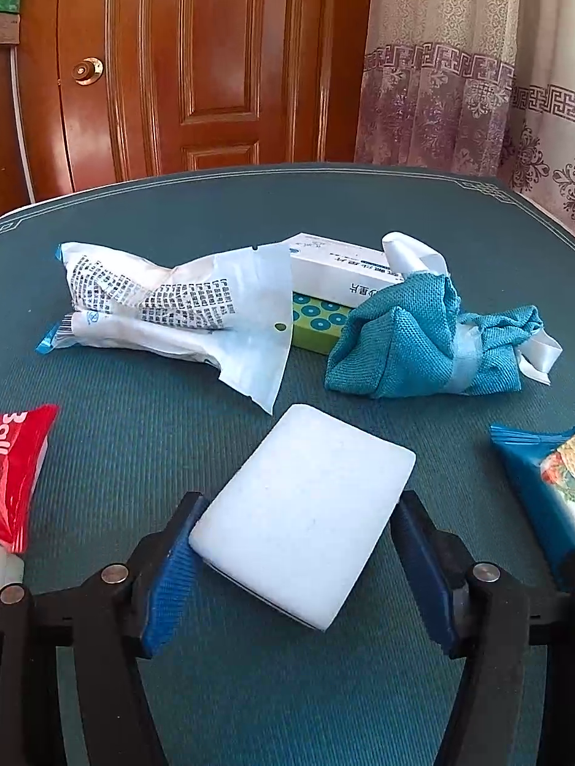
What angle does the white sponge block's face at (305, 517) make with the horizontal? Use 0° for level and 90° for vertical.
2°.
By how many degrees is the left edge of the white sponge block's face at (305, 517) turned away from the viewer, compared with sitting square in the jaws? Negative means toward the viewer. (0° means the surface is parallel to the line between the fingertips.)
-3
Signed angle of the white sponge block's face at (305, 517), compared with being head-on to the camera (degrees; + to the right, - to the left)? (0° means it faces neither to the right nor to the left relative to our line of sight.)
5
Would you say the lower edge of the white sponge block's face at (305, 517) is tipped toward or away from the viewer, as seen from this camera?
Toward the viewer.
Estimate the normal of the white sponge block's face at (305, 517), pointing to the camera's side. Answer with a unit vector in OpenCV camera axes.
[0.04, -0.64, -0.77]
